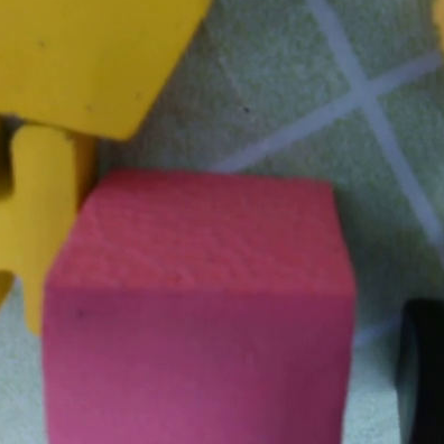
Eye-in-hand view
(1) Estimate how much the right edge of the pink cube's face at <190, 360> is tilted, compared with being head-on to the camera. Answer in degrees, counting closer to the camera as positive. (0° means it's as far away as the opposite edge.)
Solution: 4
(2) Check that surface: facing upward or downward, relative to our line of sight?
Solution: down
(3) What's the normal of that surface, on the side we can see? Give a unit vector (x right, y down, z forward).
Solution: [-0.03, 0.36, -0.93]
